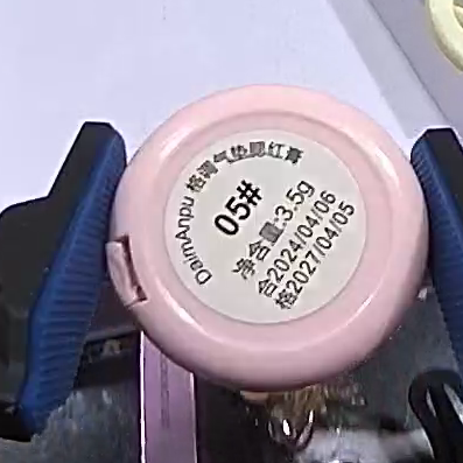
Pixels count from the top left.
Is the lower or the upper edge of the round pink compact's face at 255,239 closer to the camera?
lower
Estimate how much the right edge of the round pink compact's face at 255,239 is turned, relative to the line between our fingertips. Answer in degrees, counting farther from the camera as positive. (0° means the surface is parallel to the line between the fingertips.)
-1
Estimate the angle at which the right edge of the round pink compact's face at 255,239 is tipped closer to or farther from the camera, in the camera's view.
0 degrees
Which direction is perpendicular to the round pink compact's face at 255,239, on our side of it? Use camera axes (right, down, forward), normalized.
x=-0.04, y=-0.18, z=-0.98
